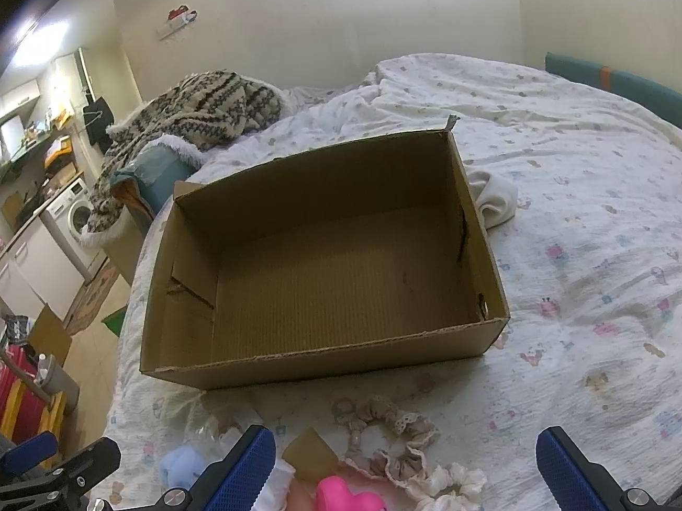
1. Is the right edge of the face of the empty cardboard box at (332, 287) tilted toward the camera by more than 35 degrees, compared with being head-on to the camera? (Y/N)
N
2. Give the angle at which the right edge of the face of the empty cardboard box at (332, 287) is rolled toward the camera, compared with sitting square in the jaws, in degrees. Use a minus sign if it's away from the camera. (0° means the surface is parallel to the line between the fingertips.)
4
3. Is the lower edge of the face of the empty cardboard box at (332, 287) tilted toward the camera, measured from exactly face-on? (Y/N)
Y
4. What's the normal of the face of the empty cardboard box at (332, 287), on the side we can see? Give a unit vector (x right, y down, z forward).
(-0.25, -0.54, -0.80)
